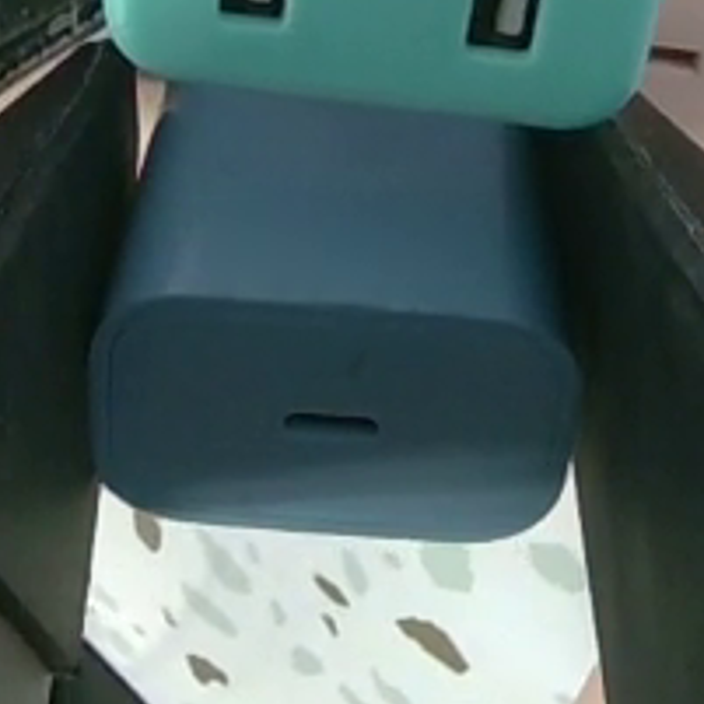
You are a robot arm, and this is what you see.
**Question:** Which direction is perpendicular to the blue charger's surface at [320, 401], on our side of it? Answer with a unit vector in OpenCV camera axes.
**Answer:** (-0.01, 0.68, -0.73)

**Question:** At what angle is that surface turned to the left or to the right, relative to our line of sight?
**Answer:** 2 degrees to the left.

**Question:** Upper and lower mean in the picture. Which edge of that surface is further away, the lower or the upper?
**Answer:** The lower edge.

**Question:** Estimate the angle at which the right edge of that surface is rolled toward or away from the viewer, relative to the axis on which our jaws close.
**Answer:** 0 degrees.

